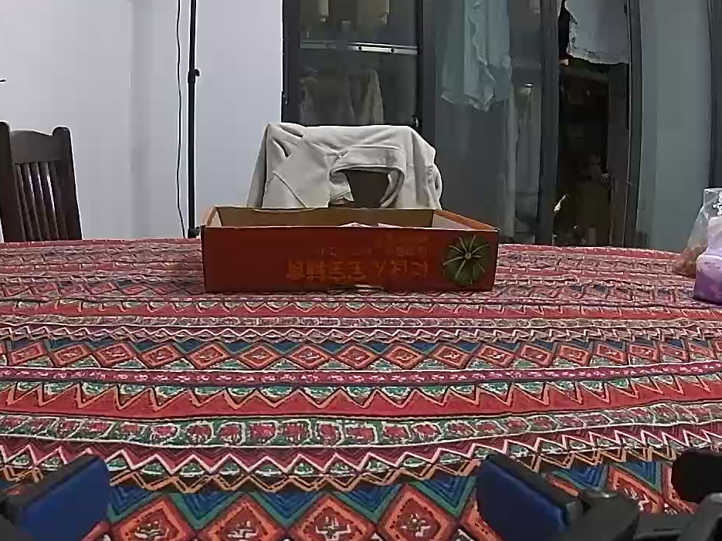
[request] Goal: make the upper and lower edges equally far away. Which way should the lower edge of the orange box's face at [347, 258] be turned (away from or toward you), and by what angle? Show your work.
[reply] Normal (right, down, forward): [0.20, 0.24, -0.95]
Result: Turn it toward me by 13°
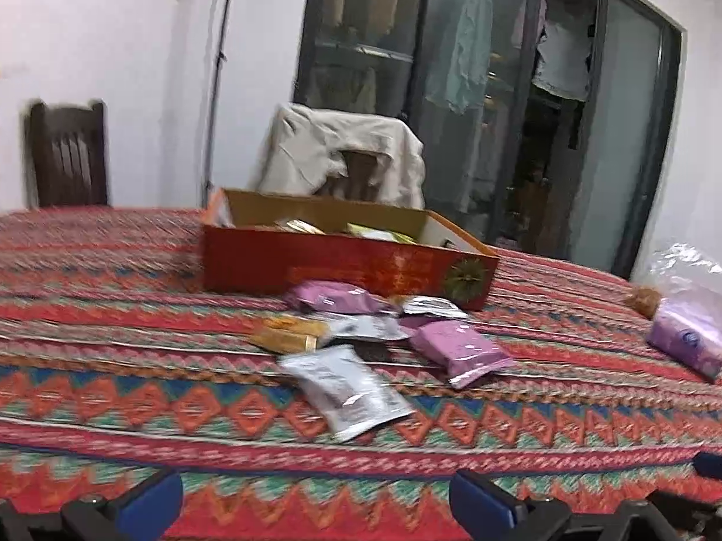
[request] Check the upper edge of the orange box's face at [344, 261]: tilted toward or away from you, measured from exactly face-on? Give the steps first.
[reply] Normal (right, down, forward): [0.21, 0.38, -0.90]
Result: Toward me
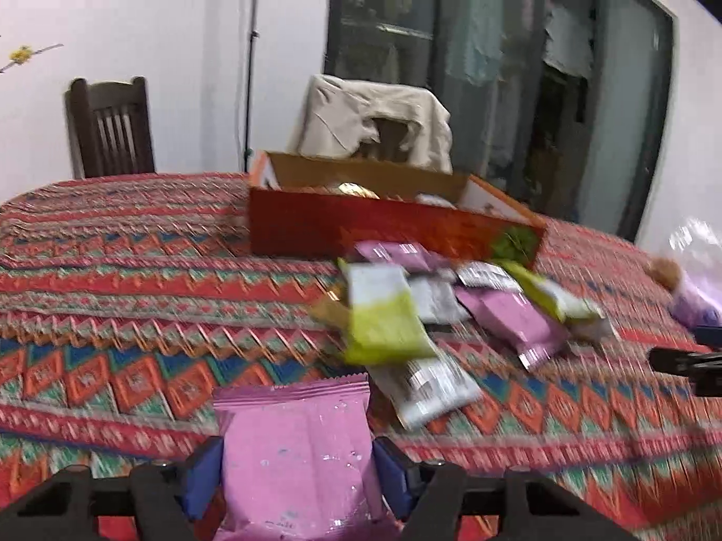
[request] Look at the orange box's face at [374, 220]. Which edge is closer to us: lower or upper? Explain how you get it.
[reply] Normal (right, down, forward): [0.16, 0.48, -0.86]
Result: The upper edge
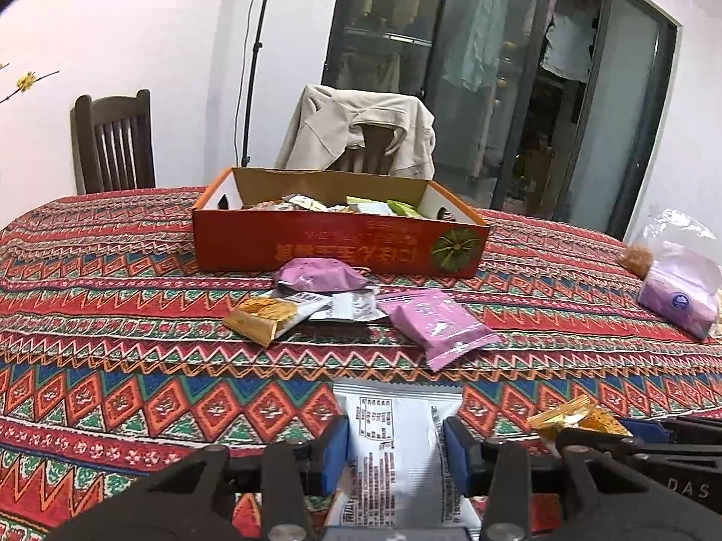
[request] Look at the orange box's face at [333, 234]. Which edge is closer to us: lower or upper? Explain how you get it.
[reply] Normal (right, down, forward): [0.16, 0.48, -0.86]
Result: The upper edge
